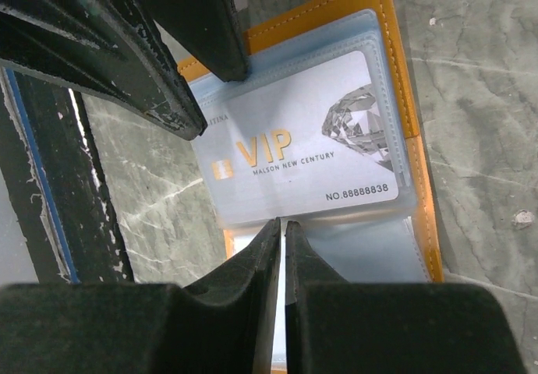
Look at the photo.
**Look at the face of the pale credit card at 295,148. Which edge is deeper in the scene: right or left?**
The left edge.

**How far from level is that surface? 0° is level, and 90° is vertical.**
1 degree.

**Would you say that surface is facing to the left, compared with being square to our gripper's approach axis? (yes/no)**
Yes.

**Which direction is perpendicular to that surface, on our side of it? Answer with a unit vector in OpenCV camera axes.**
(-0.49, 0.23, -0.84)

